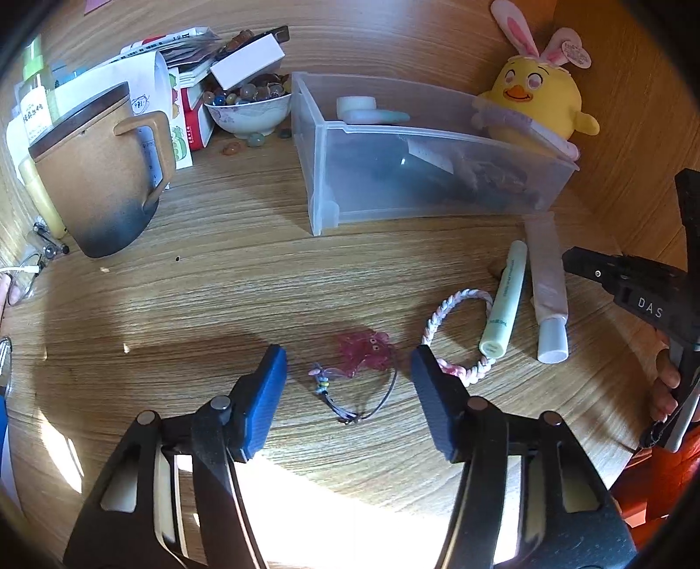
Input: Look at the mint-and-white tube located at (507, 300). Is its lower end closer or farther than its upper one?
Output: closer
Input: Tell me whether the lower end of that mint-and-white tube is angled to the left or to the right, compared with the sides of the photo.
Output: left
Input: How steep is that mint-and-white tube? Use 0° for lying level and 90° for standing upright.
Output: 1 deg
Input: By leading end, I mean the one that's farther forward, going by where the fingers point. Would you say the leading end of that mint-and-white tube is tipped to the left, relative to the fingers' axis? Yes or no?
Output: no
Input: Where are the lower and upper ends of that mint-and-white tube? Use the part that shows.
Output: (489, 358) and (519, 240)
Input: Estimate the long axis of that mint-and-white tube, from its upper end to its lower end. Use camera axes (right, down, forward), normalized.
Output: [-0.56, 0.63, -0.54]
